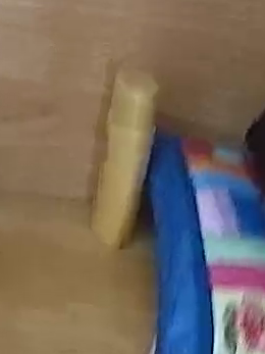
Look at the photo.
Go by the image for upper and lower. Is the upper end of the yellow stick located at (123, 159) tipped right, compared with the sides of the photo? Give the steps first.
Ends: upper (135, 71); lower (108, 247)
Result: Yes
